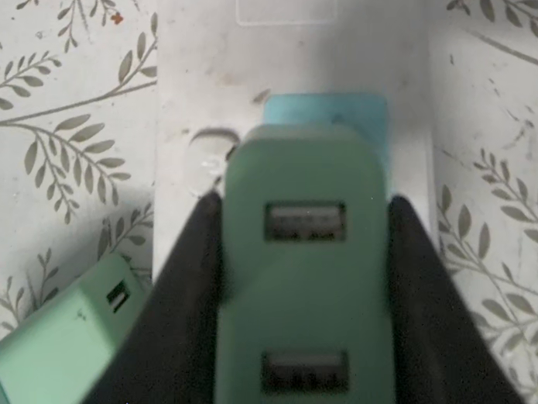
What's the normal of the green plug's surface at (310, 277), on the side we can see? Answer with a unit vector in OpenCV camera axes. x=-0.08, y=0.18, z=-0.98
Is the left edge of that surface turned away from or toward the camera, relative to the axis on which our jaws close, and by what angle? Away from the camera by 1 deg
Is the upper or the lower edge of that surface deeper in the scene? The lower edge
